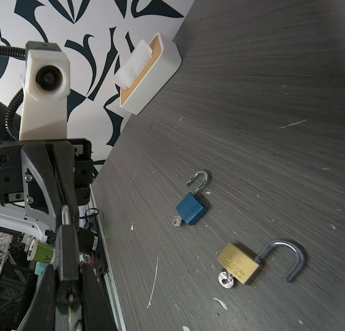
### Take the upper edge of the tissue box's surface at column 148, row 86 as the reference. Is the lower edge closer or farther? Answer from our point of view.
Farther.

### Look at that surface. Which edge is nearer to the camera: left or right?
The left edge.

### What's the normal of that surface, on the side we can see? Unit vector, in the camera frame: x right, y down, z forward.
[0.18, 0.79, -0.58]

